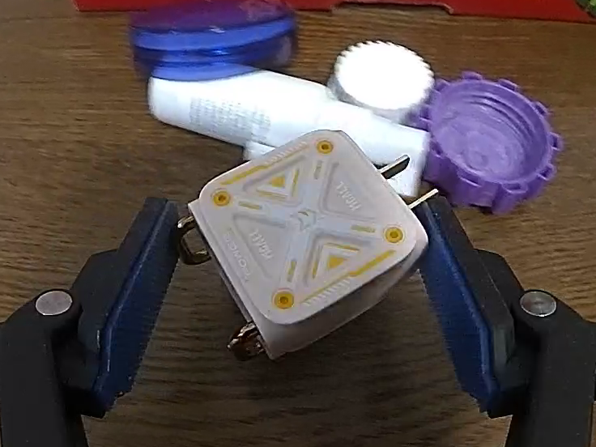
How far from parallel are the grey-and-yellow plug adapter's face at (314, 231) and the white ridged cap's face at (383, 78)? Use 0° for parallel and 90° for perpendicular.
4 deg
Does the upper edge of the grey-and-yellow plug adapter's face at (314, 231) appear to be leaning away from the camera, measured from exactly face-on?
yep
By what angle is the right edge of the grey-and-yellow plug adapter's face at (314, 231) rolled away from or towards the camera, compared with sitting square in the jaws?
towards by 1 deg
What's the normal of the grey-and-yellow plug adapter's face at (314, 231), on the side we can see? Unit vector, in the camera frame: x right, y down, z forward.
x=0.01, y=-0.43, z=-0.90
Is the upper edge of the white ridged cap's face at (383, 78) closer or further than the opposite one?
further
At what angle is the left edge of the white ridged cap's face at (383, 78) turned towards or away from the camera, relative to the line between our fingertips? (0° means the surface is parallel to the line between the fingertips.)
0 deg
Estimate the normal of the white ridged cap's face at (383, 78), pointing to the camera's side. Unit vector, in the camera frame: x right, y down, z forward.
x=0.01, y=-0.48, z=-0.87
